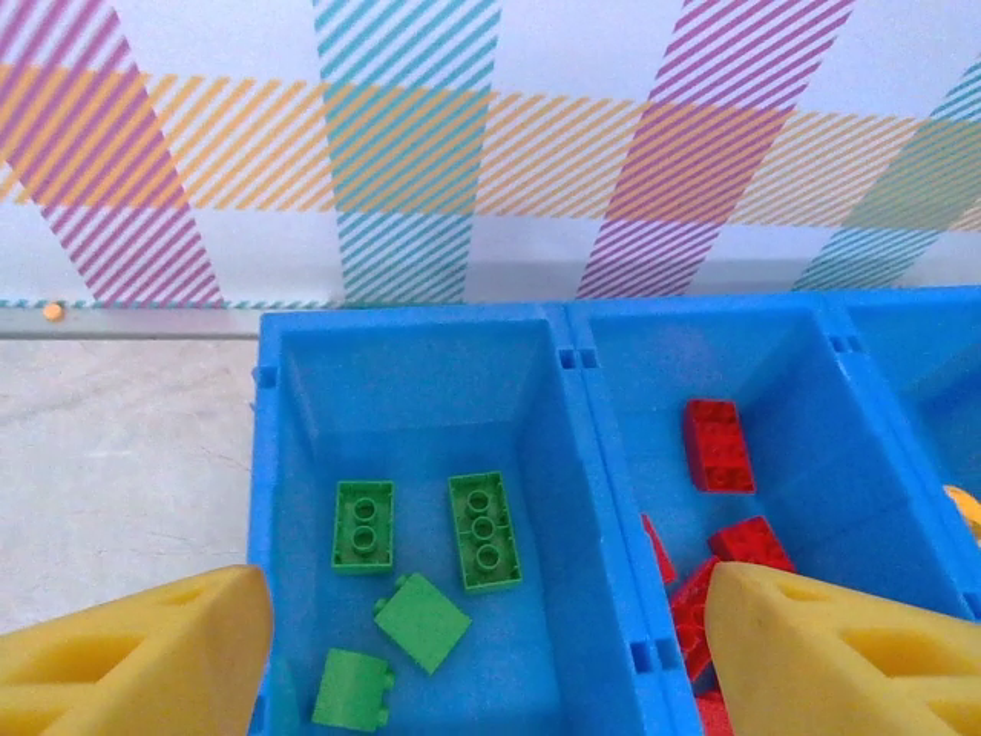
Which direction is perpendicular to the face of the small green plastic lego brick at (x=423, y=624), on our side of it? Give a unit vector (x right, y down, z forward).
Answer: (0.14, -0.51, -0.85)
